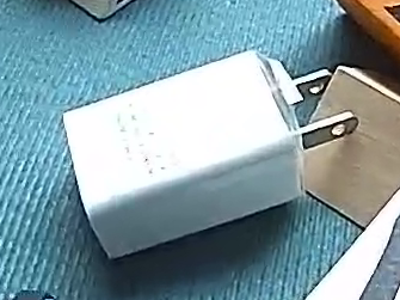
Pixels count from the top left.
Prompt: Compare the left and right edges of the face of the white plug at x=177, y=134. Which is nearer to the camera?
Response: right

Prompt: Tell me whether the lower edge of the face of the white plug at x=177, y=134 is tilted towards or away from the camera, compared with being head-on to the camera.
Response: towards

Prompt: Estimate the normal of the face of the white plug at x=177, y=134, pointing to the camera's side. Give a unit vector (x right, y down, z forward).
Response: [-0.15, -0.54, -0.83]

